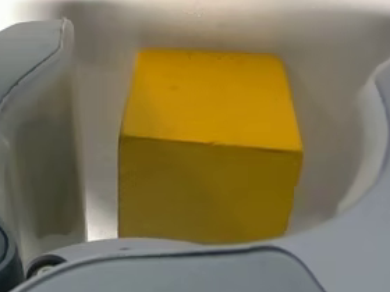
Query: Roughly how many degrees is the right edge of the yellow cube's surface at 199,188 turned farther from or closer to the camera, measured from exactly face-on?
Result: 0 deg
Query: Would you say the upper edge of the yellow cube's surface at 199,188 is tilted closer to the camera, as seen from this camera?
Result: Yes
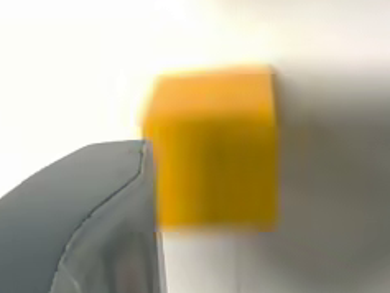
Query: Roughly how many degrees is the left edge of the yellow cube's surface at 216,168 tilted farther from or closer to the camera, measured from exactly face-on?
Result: Farther by 2 deg
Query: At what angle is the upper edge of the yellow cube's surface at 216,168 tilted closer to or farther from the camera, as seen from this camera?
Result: Closer by 25 deg
